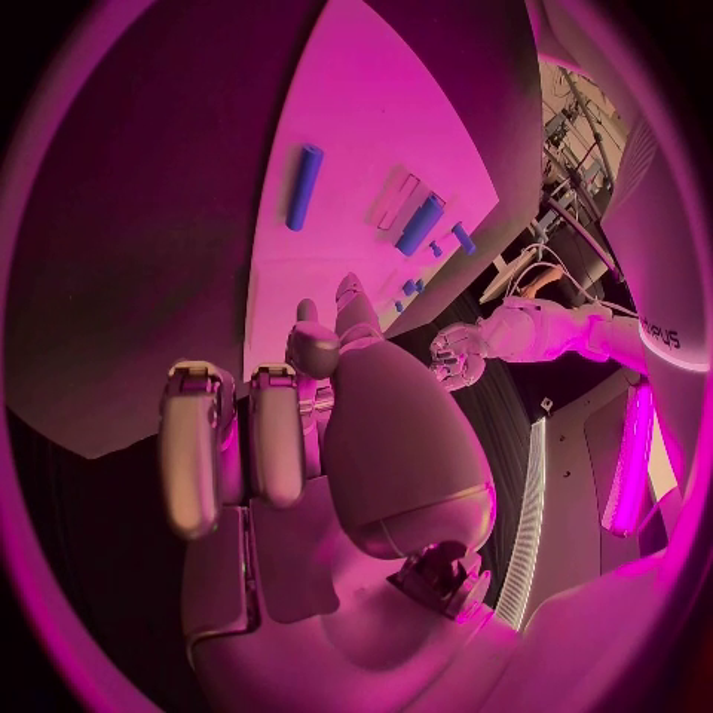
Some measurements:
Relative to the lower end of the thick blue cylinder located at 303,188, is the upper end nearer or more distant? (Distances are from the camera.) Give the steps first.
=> Ends: upper 315,146; lower 292,229
Axis, lower to upper (right, down, forward): [0.44, -0.45, -0.77]
Result: Nearer.
